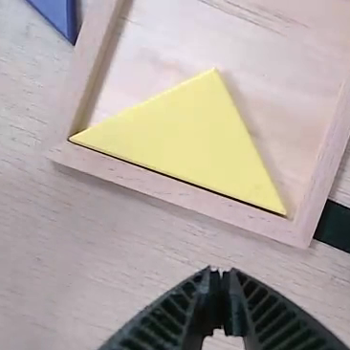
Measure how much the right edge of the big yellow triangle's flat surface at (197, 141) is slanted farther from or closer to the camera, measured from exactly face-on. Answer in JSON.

{"direction": "closer", "degrees": 6}

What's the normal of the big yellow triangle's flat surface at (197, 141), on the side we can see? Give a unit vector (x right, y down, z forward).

x=-0.15, y=-0.05, z=-0.99

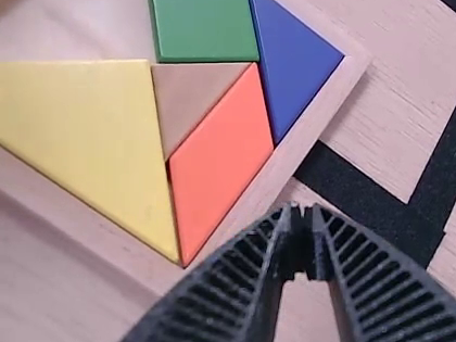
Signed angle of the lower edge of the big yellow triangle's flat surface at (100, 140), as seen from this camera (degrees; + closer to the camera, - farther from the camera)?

21

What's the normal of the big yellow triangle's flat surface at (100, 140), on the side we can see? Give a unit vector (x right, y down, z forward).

x=0.15, y=-0.30, z=-0.94

